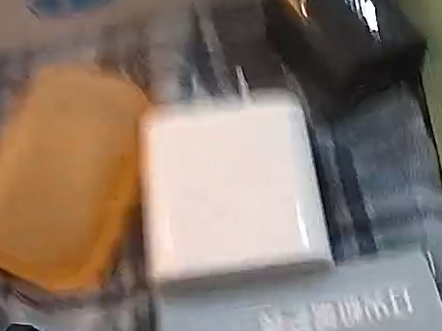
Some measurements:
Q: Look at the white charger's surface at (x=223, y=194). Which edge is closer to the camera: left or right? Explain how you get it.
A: Normal (right, down, forward): x=-0.16, y=-0.42, z=-0.89
Result: right
